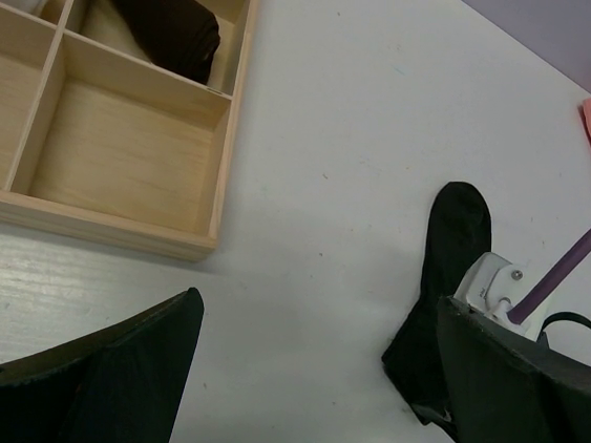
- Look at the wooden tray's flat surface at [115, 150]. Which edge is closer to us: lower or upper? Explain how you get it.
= Normal (right, down, forward): [0.43, -0.26, -0.86]
Result: Lower.
